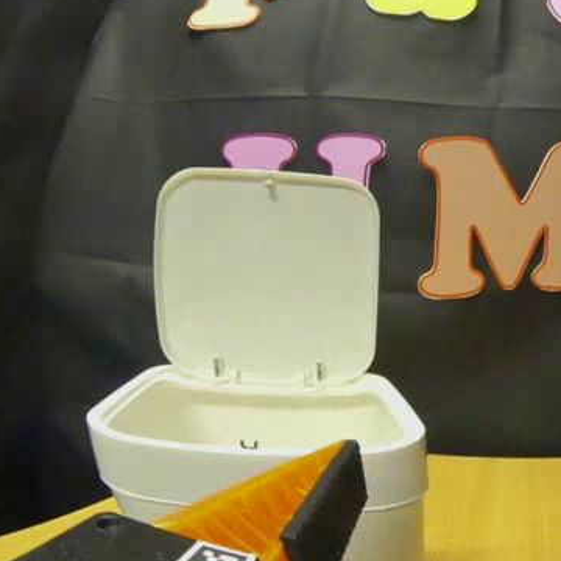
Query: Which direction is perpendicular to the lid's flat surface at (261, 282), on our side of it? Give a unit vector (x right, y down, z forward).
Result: (-0.04, 0.24, -0.97)
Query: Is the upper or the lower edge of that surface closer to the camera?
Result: upper
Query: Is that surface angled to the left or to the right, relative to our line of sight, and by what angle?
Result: 5 deg left
